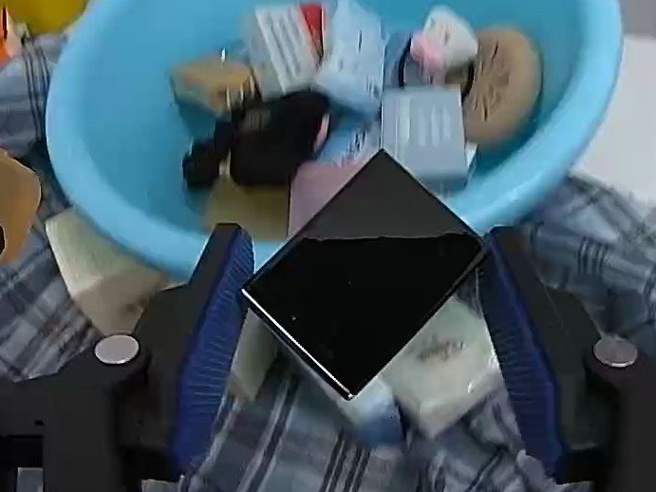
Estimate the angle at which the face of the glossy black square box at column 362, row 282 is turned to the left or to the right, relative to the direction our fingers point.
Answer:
1° to the left.
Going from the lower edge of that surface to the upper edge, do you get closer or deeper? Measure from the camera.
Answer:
Deeper.
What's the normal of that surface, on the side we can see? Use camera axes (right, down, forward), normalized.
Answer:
x=-0.06, y=-0.21, z=-0.98
